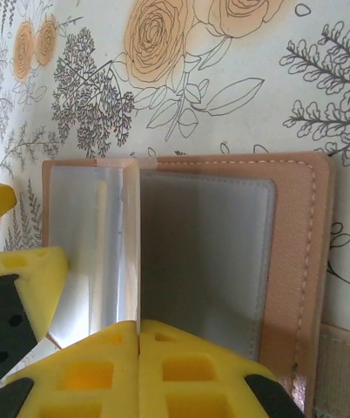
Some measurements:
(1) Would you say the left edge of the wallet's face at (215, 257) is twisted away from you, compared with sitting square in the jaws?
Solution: Yes.
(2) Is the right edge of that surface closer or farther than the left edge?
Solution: Closer.
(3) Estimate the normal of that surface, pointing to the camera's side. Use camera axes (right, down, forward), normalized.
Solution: x=-0.70, y=0.01, z=-0.72
